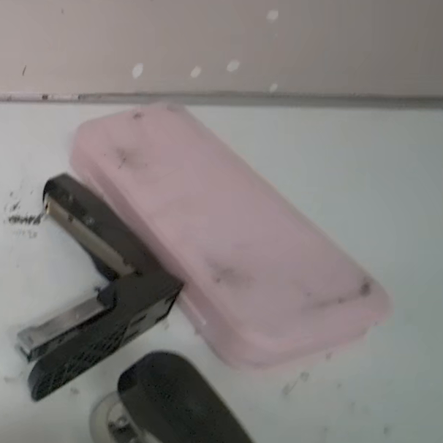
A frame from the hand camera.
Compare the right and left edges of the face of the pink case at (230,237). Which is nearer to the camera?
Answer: Left
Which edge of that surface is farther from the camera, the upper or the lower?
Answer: Upper
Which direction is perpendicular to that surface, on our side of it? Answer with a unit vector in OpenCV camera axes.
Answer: (0.33, -0.71, -0.62)
